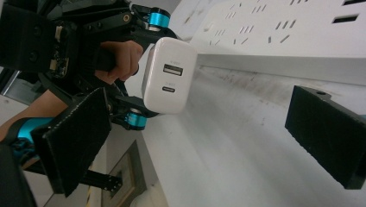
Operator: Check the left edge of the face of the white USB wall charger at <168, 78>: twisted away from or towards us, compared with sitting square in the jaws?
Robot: towards
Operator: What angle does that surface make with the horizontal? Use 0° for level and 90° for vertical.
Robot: 73 degrees
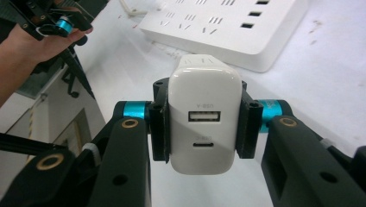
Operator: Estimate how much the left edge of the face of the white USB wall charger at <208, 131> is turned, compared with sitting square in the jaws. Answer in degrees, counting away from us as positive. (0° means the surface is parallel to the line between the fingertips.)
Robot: 1
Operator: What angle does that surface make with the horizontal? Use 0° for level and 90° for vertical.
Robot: 55 degrees
